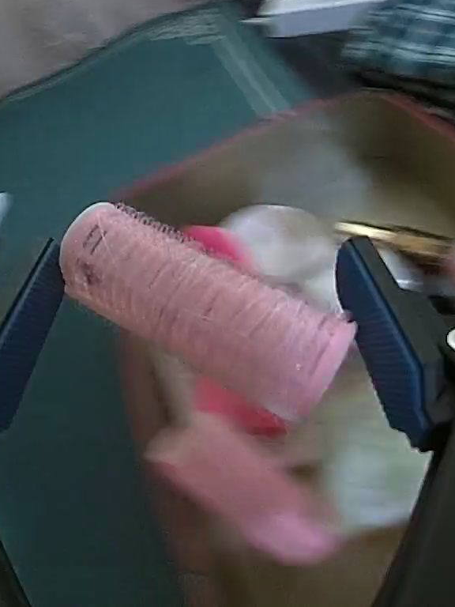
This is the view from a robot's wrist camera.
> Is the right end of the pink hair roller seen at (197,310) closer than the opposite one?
Yes.
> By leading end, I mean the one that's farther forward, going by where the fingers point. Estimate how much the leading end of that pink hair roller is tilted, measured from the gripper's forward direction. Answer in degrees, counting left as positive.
57
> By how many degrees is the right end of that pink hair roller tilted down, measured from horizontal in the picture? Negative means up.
30
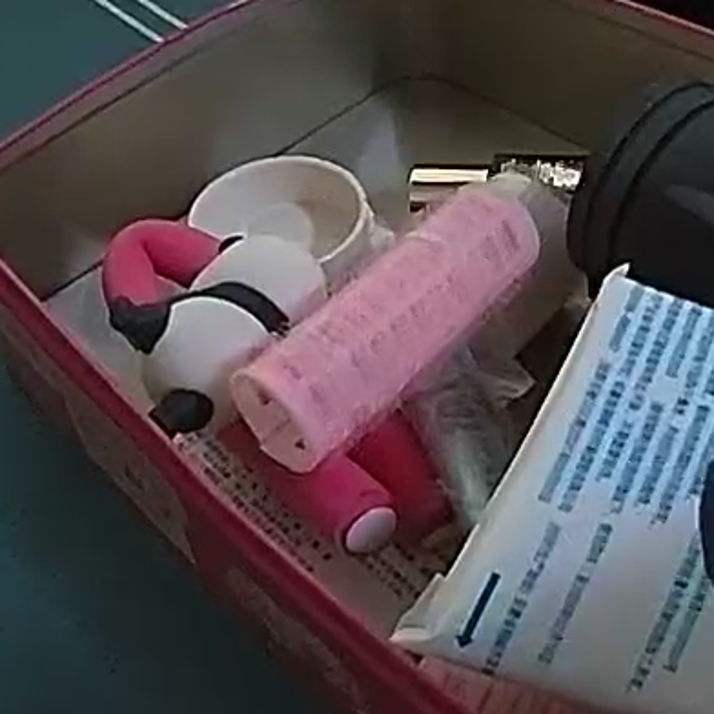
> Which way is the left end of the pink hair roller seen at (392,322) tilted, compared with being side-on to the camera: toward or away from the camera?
Toward.
